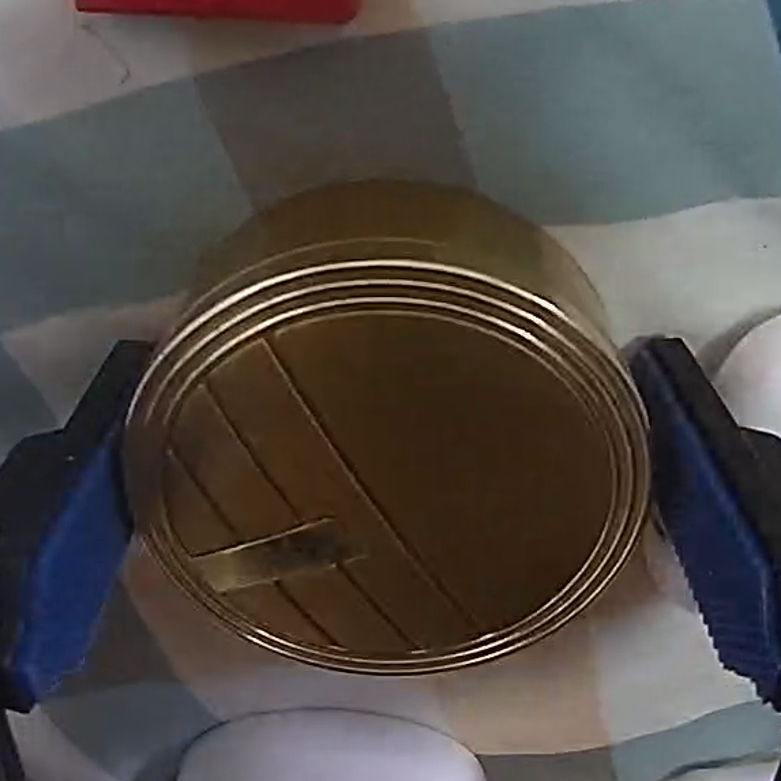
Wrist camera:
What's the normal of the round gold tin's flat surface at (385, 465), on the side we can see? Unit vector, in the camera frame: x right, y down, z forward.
(-0.01, 0.45, -0.89)
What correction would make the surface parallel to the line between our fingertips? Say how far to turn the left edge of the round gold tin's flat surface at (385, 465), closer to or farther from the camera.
Turn it 1° closer to the camera.
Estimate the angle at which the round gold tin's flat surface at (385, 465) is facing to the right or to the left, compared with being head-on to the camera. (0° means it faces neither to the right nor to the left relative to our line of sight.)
1° left.
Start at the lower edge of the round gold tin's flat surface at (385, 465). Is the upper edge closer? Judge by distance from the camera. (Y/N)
Y
